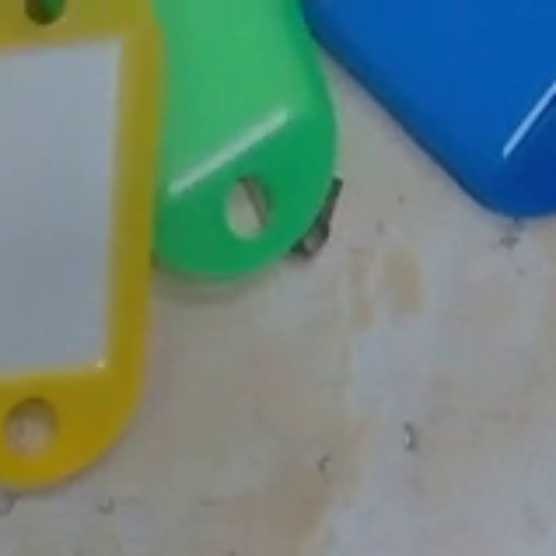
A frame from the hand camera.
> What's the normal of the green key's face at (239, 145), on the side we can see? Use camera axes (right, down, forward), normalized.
x=0.53, y=0.07, z=-0.85
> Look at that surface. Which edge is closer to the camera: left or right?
left
